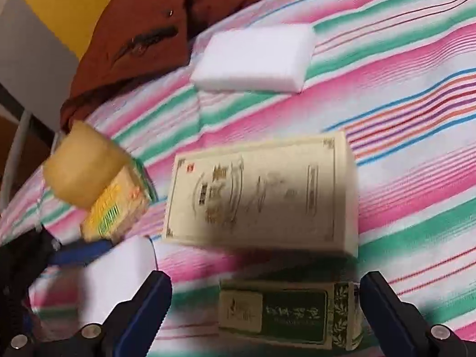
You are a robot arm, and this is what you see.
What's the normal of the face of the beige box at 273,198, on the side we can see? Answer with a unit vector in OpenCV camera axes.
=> x=-0.50, y=-0.33, z=-0.80
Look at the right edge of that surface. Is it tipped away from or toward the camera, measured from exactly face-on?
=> toward the camera
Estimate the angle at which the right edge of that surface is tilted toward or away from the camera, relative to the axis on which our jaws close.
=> 25 degrees toward the camera
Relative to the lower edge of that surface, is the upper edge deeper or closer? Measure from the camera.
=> deeper
